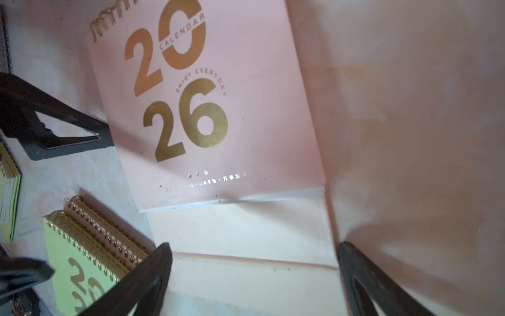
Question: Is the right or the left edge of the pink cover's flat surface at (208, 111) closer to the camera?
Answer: The right edge

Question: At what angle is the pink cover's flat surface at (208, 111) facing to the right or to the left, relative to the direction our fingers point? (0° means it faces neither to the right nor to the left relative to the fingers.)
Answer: To the left by 22 degrees

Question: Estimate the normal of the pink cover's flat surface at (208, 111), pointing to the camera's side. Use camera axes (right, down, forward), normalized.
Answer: (-0.38, 0.25, -0.89)

